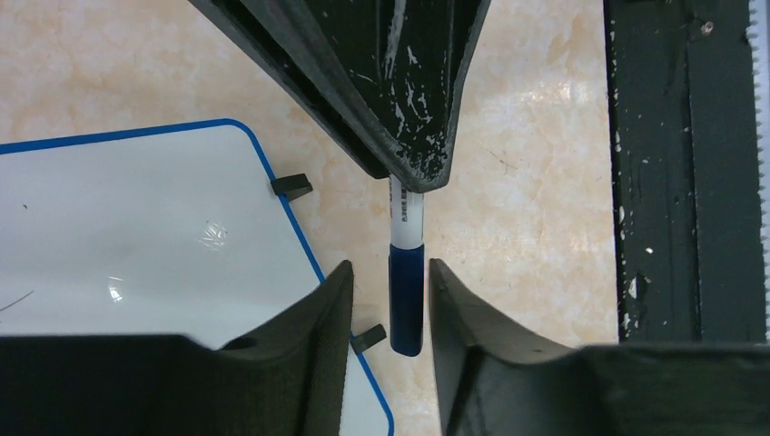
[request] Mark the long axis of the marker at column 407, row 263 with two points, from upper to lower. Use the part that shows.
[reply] column 406, row 175 and column 407, row 355
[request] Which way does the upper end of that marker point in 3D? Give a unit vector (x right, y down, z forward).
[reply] [-0.03, -0.90, -0.44]
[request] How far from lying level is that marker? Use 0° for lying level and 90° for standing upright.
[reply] 26 degrees
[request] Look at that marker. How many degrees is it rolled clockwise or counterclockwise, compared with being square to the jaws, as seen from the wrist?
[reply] counterclockwise by 2 degrees
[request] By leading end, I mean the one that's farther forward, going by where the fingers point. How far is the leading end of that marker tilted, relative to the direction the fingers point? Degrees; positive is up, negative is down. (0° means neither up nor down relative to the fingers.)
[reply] 66
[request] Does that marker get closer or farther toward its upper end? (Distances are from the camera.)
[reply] closer
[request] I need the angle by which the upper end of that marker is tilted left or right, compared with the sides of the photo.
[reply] 0 degrees
